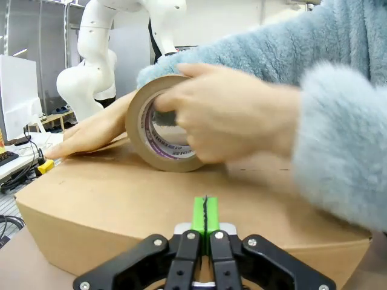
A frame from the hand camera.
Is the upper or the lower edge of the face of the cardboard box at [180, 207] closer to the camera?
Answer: the lower edge
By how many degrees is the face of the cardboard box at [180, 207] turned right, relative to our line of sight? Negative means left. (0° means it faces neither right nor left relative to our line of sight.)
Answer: -5
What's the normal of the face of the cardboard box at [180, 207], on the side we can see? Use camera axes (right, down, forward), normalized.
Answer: (-0.02, -0.93, -0.36)
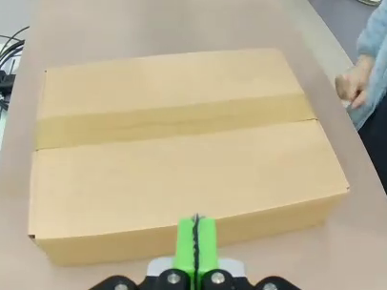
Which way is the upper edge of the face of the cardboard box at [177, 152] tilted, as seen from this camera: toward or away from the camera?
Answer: away from the camera
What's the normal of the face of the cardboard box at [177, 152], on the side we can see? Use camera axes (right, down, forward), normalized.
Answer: (0.08, -0.57, -0.81)
